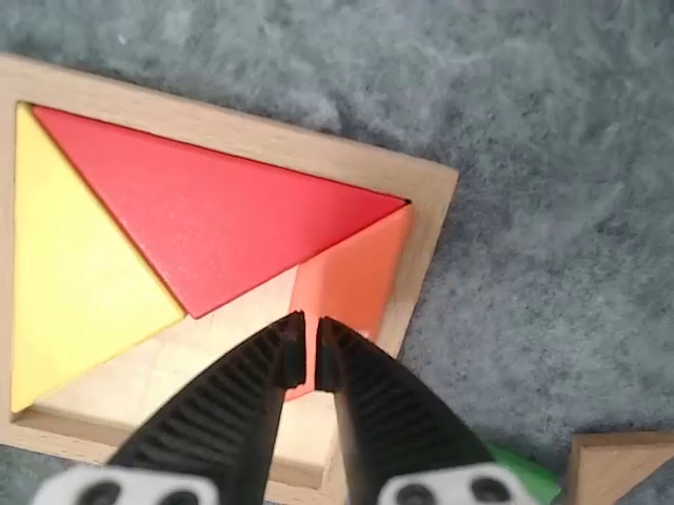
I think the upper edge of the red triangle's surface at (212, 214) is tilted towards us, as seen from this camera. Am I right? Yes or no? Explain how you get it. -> Normal (right, down, forward): [-0.03, 0.33, -0.94]
Result: yes
